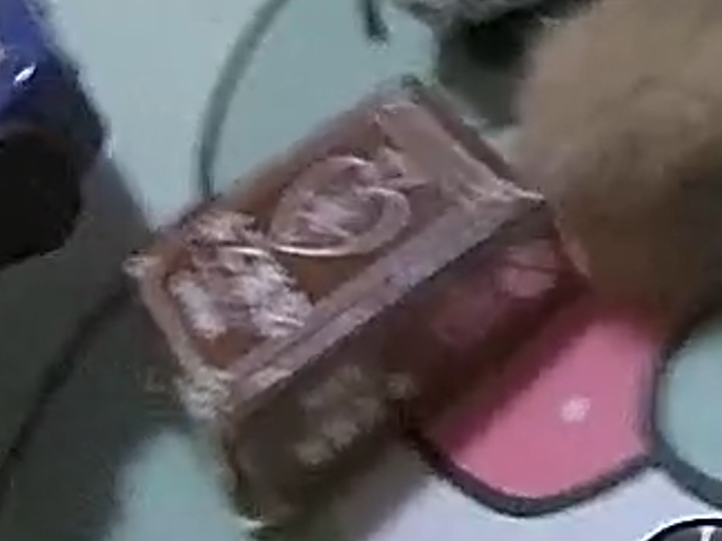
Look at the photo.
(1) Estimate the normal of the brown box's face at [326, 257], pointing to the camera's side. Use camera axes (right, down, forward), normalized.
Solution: (-0.38, -0.67, -0.63)
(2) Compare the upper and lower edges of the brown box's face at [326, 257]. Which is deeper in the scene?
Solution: Upper.
